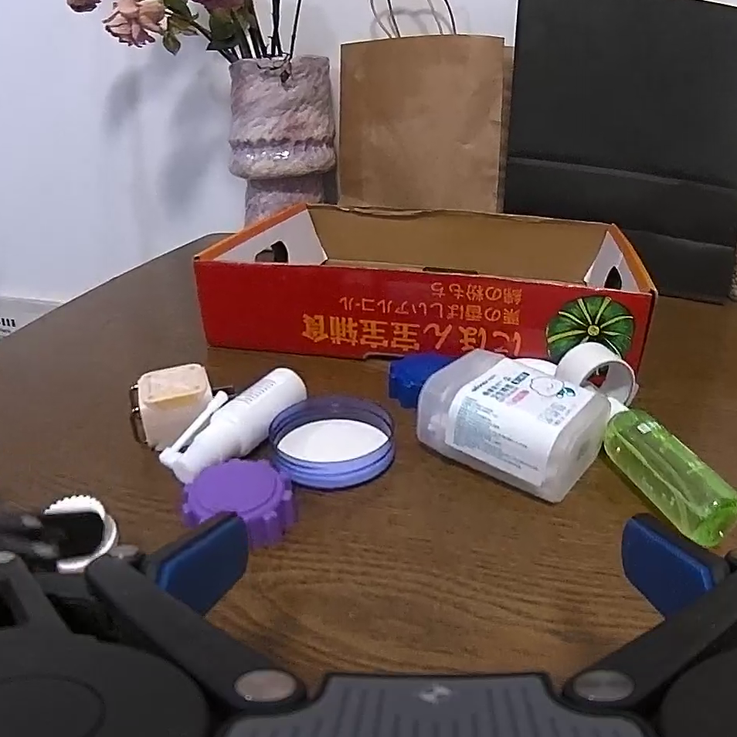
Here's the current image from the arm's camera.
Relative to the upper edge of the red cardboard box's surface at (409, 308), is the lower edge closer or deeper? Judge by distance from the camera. Deeper.
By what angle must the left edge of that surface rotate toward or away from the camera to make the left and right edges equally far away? Turn it toward the camera by 13°.
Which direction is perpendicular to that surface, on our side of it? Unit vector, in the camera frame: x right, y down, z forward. (-0.26, 0.48, -0.84)
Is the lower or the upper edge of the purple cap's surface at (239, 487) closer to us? Lower.
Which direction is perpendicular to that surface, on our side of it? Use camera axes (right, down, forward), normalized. (-0.01, -0.90, -0.44)
